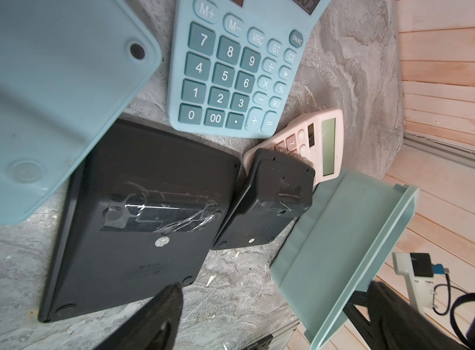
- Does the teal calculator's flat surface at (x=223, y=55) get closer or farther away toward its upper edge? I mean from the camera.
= Closer
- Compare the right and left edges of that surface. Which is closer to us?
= Left
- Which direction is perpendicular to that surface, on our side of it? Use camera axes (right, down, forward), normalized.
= (0.49, 0.54, -0.69)
